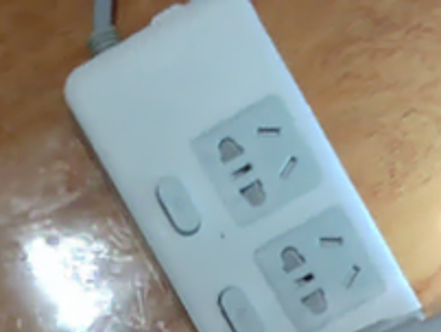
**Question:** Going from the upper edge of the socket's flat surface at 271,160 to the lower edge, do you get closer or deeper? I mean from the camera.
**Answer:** closer

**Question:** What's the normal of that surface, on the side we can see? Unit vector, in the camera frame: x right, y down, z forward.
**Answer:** (0.07, -0.19, -0.98)

